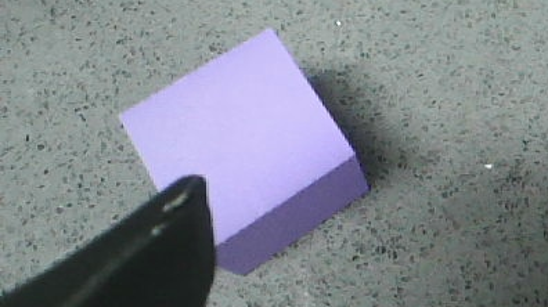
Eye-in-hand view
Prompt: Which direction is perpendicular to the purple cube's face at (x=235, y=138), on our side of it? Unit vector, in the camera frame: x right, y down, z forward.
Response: (-0.19, -0.24, -0.95)

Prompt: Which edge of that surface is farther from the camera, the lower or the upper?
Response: the upper edge

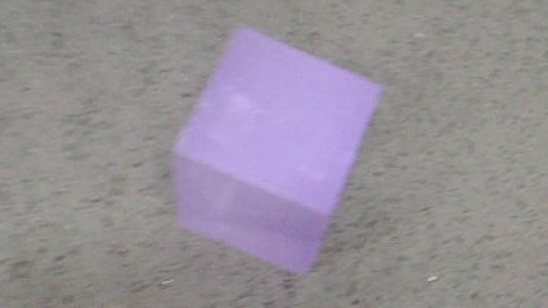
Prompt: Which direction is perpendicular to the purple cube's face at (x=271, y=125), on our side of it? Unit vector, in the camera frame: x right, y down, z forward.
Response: (0.12, -0.51, -0.85)

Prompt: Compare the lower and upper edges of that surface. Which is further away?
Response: the upper edge

